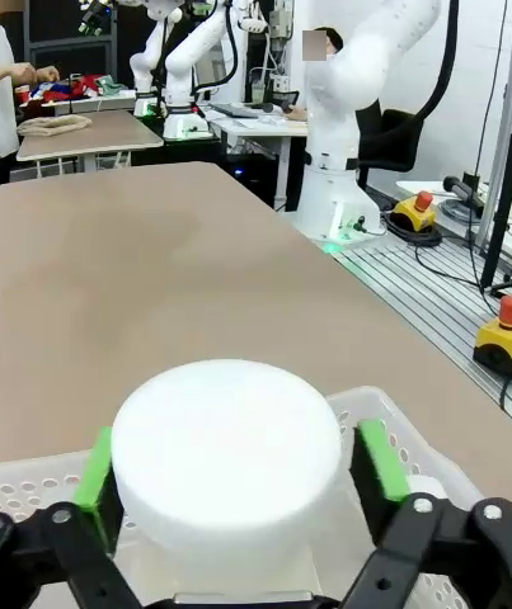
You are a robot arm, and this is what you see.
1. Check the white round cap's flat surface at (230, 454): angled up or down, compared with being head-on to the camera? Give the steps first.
Normal (right, down, forward): (-0.01, -0.82, -0.57)
Result: up
